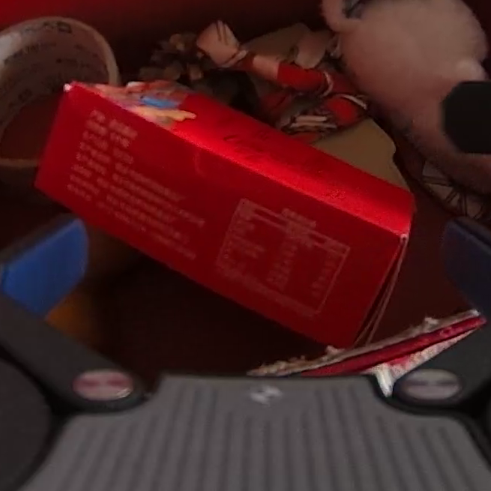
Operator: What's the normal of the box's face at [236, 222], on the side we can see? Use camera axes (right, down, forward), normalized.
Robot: [-0.32, 0.19, -0.93]
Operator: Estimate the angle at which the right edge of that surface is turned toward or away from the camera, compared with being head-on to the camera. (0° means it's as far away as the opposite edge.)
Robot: toward by 20°
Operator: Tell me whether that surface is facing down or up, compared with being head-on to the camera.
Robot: down
